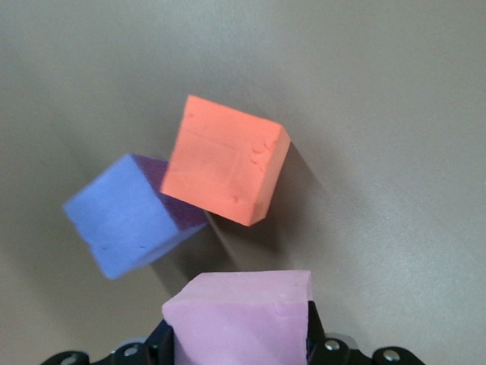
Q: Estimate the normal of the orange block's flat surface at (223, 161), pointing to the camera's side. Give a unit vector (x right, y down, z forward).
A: [-0.25, -0.01, -0.97]
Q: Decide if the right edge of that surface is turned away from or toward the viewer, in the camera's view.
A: toward
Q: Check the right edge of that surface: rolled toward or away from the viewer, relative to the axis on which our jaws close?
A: toward
